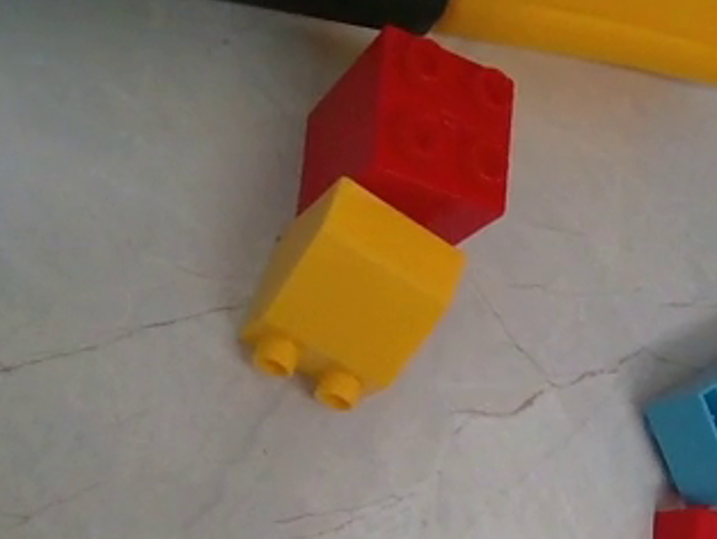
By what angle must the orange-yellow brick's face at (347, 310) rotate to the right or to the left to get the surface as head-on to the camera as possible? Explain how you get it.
Normal (right, down, forward): x=0.09, y=0.35, z=-0.93
Result: Turn it 5° left.
